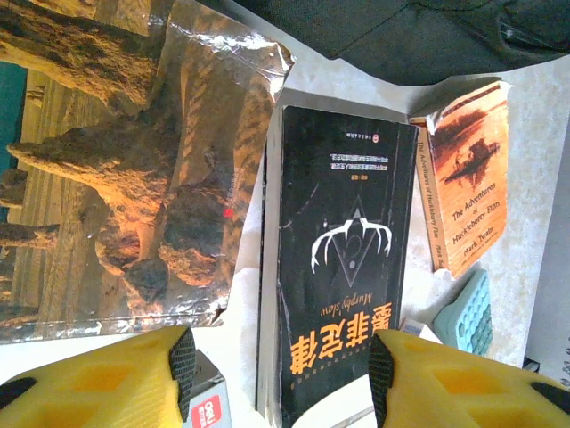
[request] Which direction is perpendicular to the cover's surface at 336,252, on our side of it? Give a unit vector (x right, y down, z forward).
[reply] (0.62, 0.14, -0.77)
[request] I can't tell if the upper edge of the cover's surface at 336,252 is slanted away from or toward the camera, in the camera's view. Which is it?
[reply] Toward
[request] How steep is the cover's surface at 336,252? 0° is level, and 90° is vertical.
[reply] 4°
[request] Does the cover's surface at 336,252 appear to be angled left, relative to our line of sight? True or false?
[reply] False
